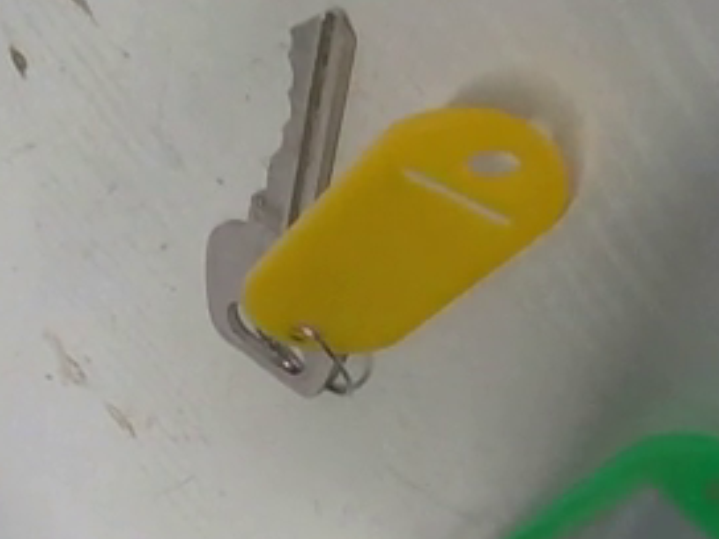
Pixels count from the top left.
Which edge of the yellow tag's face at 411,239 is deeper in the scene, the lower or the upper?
Lower
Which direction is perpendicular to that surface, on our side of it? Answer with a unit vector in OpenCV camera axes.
(-0.13, 0.76, -0.64)
